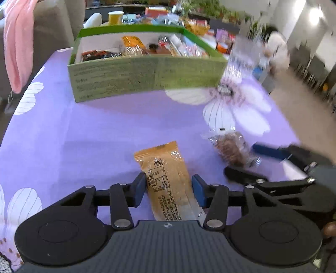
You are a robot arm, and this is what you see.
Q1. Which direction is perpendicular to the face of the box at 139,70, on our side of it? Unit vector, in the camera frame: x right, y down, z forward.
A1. [0.36, 0.79, -0.50]

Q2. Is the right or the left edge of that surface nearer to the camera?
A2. the left edge

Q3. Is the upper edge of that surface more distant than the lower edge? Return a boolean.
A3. false

